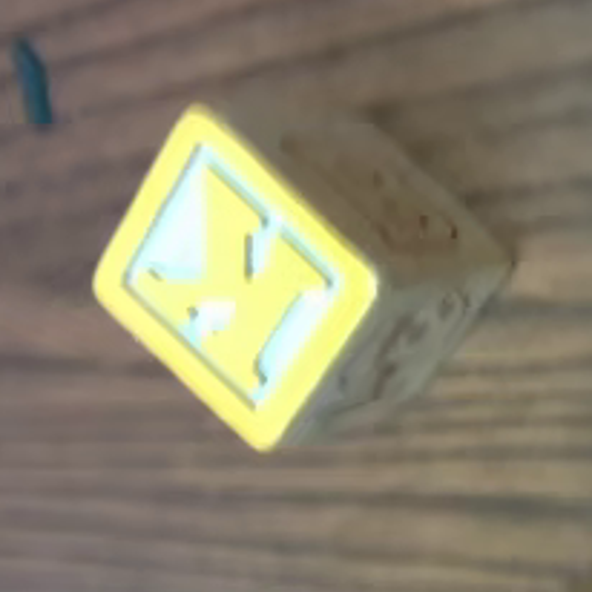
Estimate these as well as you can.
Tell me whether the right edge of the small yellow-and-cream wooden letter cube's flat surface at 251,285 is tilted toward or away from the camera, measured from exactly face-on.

toward

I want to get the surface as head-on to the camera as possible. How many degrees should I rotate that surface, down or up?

turn it up by 10°

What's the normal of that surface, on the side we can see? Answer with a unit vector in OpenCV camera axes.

[-0.64, 0.13, -0.76]

